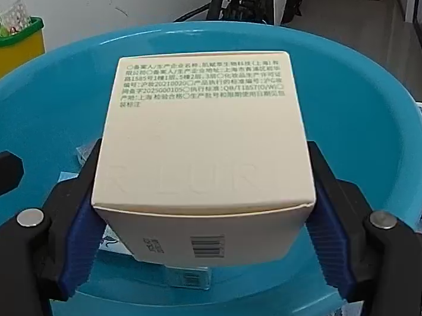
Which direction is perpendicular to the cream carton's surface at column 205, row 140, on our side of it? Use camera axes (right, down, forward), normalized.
[-0.03, -0.45, -0.89]
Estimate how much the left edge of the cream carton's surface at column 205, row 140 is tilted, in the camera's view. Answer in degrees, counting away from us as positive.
3
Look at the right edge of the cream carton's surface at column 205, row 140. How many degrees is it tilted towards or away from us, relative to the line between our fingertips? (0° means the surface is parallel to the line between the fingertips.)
towards by 3°
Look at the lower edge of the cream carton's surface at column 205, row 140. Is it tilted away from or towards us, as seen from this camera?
towards
